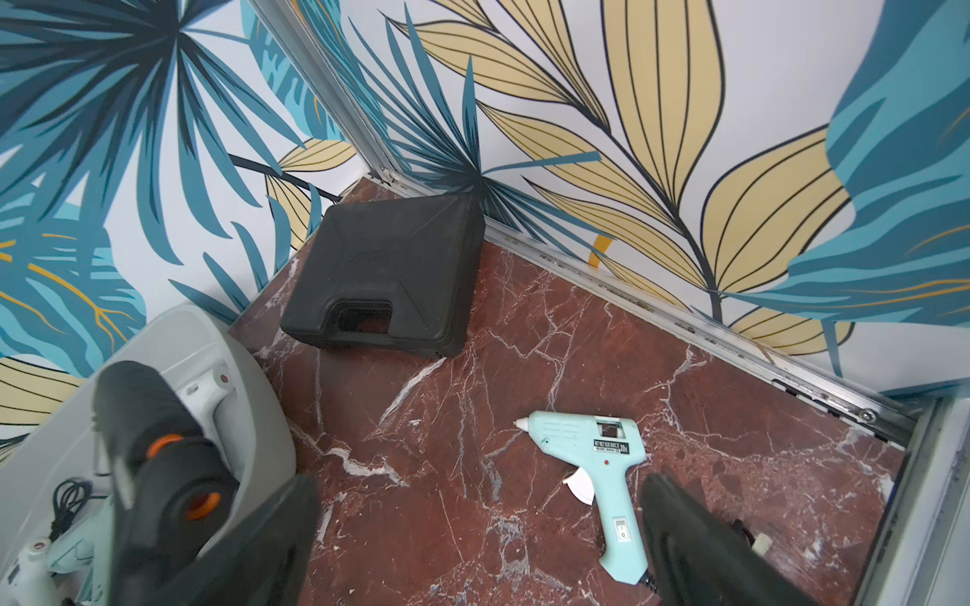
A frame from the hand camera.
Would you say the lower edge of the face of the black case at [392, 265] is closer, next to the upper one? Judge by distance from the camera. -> Yes.
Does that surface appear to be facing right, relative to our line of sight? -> No.
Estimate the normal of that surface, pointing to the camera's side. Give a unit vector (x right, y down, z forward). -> x=-0.28, y=-0.43, z=-0.86
